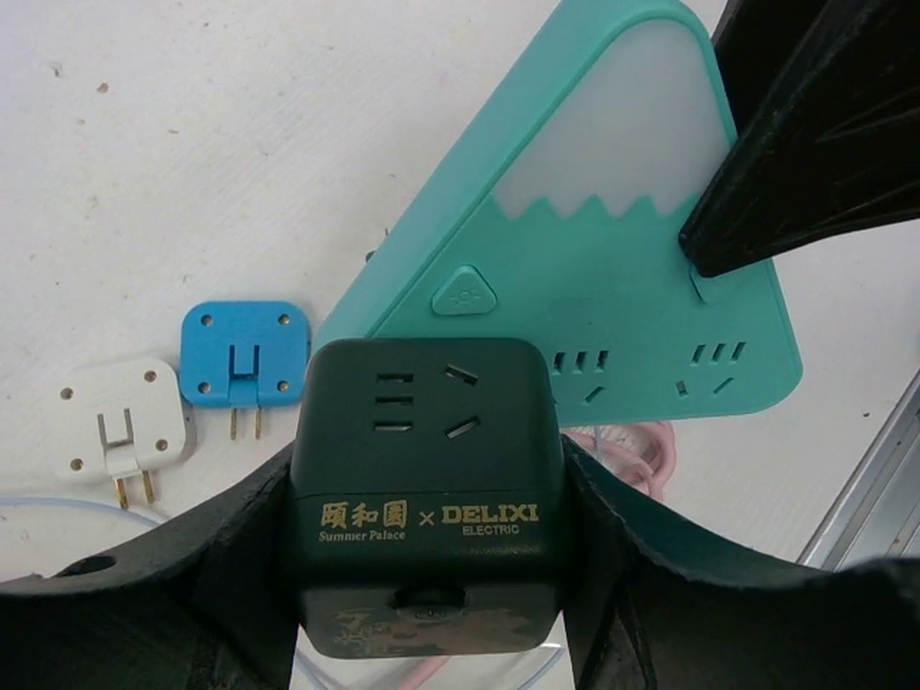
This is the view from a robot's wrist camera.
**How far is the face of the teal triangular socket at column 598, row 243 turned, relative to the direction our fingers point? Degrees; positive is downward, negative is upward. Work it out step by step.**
Normal (right, down, forward): [0.14, 0.59, -0.80]
Fingers: [0.00, -0.74, 0.67]
Result: -11

